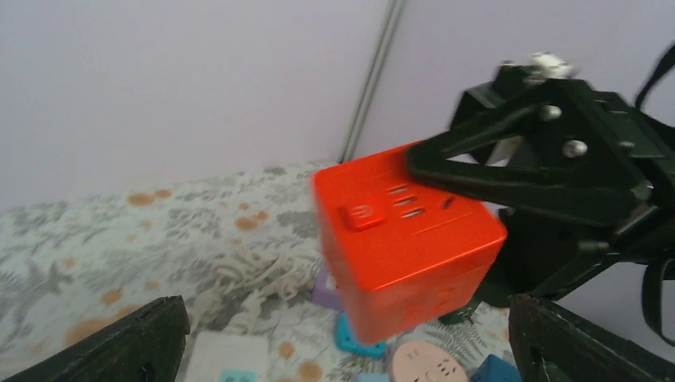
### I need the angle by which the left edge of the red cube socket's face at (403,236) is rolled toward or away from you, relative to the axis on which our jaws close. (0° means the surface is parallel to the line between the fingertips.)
1° away

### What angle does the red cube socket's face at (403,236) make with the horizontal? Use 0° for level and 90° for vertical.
31°

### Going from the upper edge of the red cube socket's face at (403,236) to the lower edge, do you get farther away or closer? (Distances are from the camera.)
closer

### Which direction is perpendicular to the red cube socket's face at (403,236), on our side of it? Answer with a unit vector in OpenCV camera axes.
[-0.05, -0.59, -0.81]

